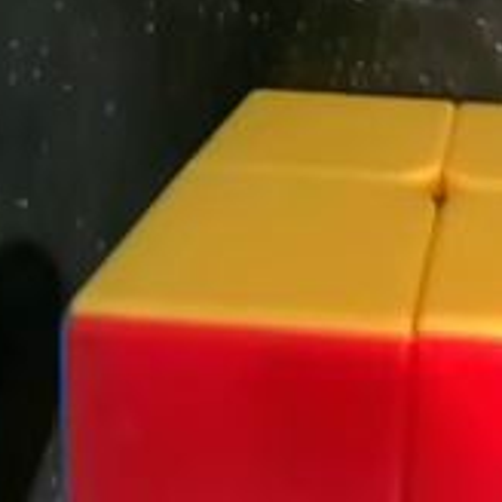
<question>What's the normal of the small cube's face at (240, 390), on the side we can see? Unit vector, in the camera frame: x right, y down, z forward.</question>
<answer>(-0.26, 0.38, -0.89)</answer>
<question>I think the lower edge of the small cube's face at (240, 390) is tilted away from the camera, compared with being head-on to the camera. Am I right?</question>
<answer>Yes.</answer>
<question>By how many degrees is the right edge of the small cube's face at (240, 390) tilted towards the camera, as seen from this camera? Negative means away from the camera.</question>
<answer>17</answer>
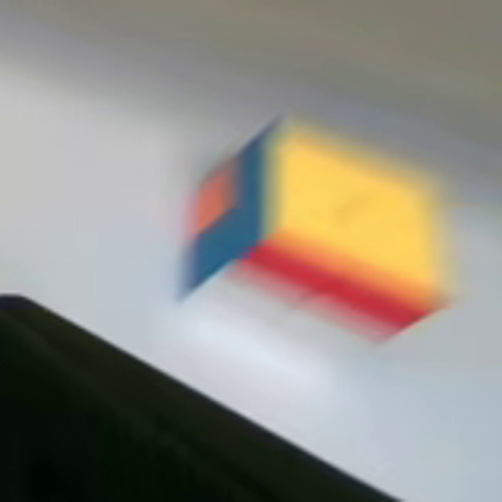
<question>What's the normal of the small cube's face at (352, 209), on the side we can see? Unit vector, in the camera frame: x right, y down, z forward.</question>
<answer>(0.55, -0.43, -0.72)</answer>
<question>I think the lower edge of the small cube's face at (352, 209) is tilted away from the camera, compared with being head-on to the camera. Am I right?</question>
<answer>No.</answer>
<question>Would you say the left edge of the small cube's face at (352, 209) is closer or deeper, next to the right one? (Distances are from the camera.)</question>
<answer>Closer.</answer>
